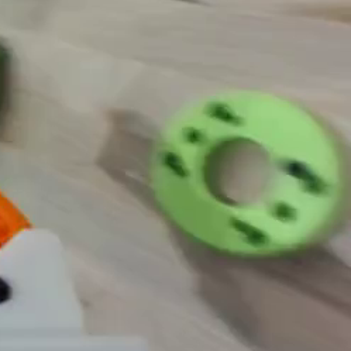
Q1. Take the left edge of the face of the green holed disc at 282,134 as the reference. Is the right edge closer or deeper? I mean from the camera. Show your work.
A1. Normal (right, down, forward): (-0.35, -0.10, -0.93)
Result: Closer.

